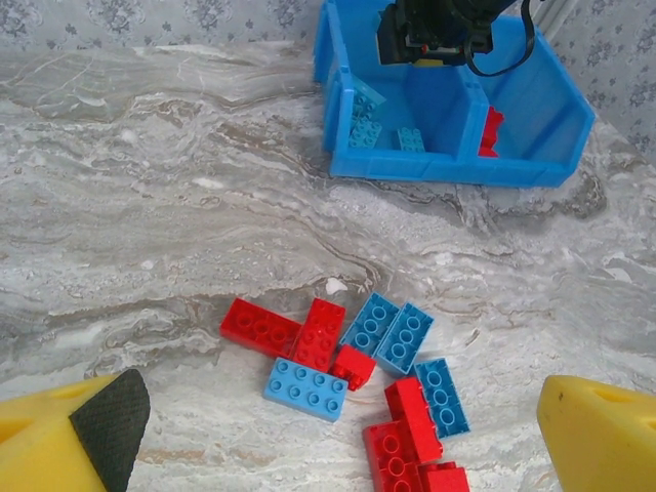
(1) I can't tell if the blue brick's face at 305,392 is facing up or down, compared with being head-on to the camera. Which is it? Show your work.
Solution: Normal (right, down, forward): (0.17, -0.50, -0.85)
Result: up
